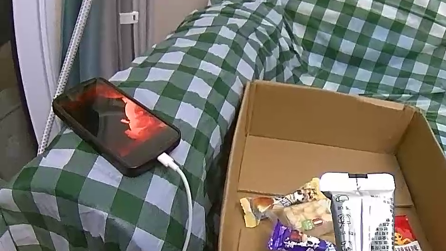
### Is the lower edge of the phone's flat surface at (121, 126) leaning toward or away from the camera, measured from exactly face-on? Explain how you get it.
Normal (right, down, forward): [0.16, -0.78, -0.60]
Result: toward the camera

